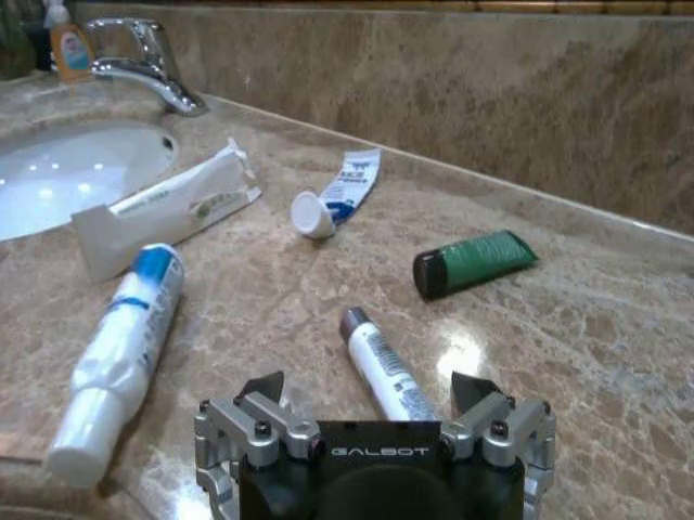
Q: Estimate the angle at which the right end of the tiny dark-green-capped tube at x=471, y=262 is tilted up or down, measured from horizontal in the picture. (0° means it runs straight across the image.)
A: up by 18°
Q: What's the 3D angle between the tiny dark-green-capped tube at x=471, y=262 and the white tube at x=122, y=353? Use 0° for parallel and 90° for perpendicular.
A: 74°
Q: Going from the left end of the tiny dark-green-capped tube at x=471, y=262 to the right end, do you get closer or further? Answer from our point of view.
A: further
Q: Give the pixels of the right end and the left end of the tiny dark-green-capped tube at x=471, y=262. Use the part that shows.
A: x=534, y=242 and x=414, y=281
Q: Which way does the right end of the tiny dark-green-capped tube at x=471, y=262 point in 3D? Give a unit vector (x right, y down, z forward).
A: (0.94, -0.21, 0.27)
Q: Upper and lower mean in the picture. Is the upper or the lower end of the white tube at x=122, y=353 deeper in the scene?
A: upper
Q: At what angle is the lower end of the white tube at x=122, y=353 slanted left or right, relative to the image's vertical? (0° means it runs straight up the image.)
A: left by 24°
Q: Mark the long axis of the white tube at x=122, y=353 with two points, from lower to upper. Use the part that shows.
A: x=65, y=483 and x=169, y=246
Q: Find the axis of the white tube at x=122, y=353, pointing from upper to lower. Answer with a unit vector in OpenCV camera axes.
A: (0.07, 0.59, -0.81)
